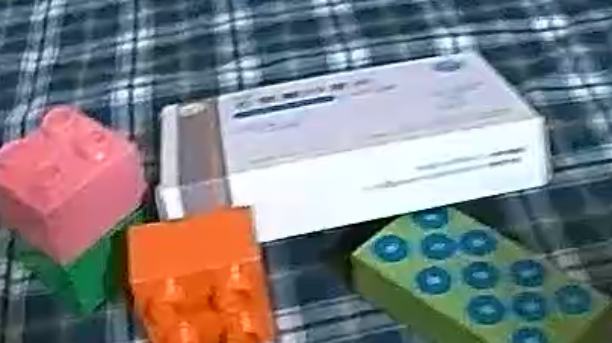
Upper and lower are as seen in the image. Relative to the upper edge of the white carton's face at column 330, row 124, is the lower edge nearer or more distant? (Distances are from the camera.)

Nearer

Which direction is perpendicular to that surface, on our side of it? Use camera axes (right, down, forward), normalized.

[-0.14, -0.90, -0.42]

